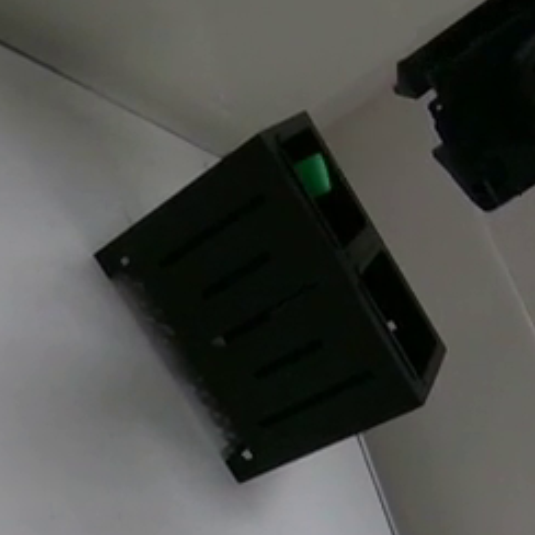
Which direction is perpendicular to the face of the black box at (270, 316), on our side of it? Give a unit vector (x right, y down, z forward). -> [-0.27, 0.22, -0.94]
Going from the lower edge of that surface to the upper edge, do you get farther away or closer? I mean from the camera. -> closer
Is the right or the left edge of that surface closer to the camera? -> right
